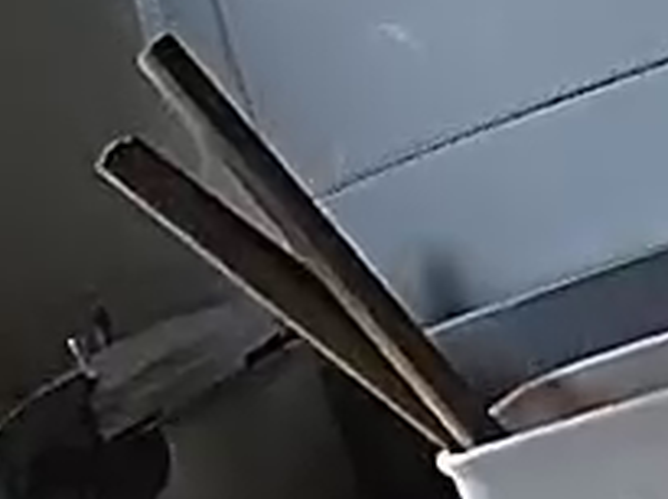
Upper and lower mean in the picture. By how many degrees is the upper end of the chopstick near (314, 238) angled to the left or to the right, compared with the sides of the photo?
To the left by 39 deg.

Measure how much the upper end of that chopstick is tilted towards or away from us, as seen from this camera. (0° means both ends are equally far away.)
Away from us by 6 deg.

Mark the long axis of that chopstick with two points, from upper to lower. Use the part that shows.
(151, 39) and (480, 439)

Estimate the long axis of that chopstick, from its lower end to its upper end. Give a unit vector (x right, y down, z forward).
(-0.64, -0.76, 0.10)

